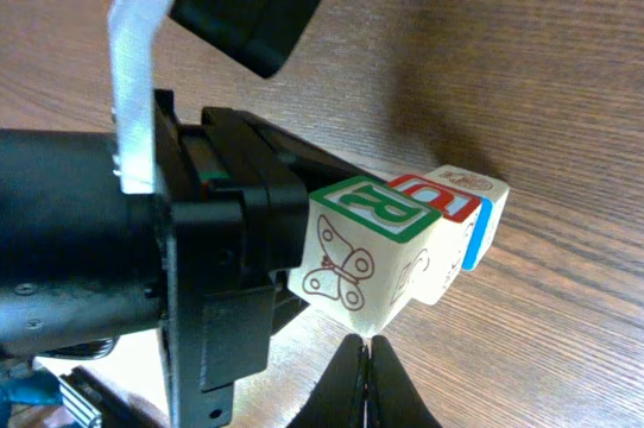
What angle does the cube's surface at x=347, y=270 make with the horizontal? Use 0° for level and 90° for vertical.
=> 6 deg.
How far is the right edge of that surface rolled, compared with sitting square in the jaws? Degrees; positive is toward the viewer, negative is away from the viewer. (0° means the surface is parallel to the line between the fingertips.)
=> 32
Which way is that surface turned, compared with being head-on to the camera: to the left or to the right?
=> Left.
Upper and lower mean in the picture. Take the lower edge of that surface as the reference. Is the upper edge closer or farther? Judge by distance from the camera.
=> Closer.
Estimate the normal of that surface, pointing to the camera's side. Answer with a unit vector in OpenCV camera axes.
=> [-0.62, 0.18, -0.77]
